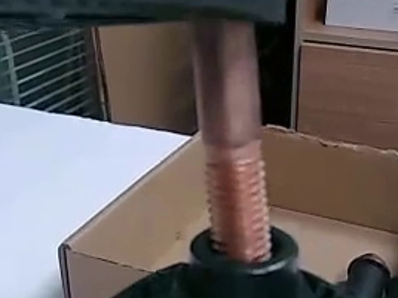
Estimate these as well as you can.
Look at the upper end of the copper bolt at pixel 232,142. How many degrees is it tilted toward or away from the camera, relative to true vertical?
12 degrees away from the camera.

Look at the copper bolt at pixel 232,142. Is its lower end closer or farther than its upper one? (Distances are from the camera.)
Farther.

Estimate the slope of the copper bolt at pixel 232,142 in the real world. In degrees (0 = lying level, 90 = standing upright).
76 degrees.

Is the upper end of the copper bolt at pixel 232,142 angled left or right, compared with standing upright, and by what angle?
7 degrees left.

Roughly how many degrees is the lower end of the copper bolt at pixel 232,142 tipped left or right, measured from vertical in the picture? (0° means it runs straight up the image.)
6 degrees right.

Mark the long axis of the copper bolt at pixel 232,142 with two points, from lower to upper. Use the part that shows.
244,263 and 219,18

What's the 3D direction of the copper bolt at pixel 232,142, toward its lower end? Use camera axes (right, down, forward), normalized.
(0.11, 0.97, 0.20)

